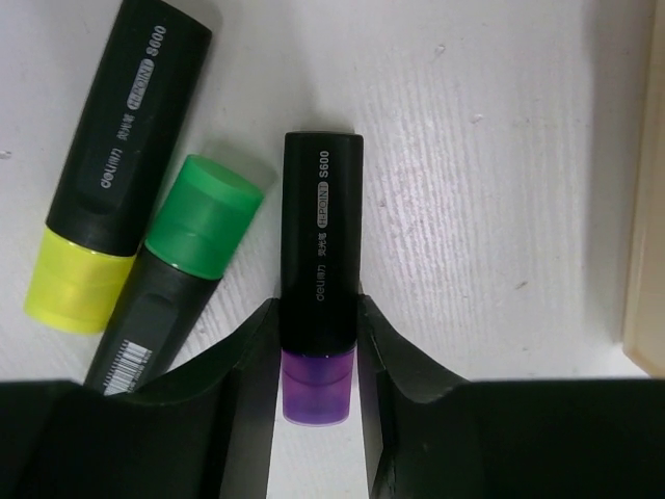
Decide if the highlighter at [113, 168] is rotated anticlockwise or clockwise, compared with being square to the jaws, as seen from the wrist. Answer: Clockwise
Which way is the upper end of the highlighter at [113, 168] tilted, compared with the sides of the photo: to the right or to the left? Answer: Right
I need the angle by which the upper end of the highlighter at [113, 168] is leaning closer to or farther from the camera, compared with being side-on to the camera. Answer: 18 degrees closer
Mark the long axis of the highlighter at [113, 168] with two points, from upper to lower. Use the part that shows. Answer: [170, 6] and [58, 329]
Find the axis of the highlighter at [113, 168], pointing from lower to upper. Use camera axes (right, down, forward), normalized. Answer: [0.45, -0.86, -0.24]
